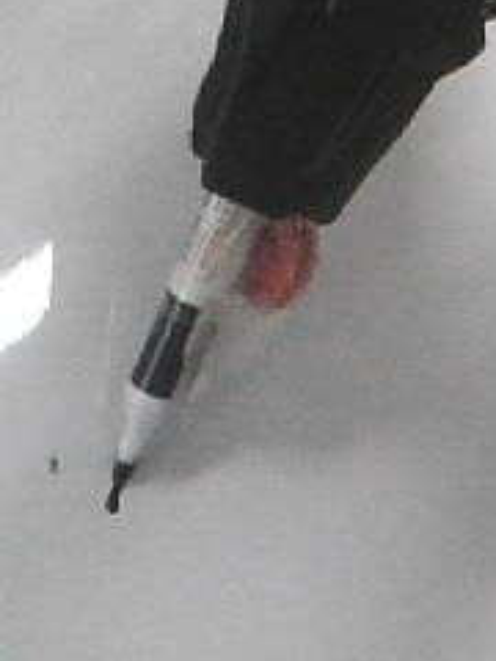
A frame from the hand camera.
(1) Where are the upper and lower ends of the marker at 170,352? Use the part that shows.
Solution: 235,203 and 101,510
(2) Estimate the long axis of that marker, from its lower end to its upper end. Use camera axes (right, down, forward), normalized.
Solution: [0.32, -0.79, -0.52]
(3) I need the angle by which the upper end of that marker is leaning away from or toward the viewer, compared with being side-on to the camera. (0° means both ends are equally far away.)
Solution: toward by 34 deg
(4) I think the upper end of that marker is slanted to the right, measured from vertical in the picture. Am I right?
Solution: yes
